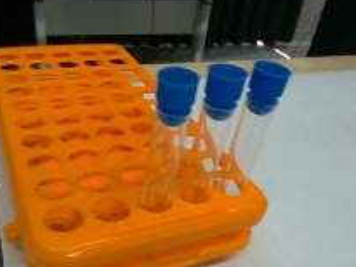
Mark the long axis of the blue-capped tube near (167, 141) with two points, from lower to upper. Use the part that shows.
(154, 211) and (182, 67)
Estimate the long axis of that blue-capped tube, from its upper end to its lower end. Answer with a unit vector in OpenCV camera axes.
x=-0.17, y=0.80, z=0.57
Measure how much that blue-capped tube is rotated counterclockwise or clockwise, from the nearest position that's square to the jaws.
CW by 8 deg.
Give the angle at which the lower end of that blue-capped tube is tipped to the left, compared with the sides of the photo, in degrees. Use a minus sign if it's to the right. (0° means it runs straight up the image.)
11
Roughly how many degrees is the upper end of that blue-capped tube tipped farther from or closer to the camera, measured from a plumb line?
Closer by 5 deg.
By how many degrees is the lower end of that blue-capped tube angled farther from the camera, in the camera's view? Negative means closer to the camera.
38
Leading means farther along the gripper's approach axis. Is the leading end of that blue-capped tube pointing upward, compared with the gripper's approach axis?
No.
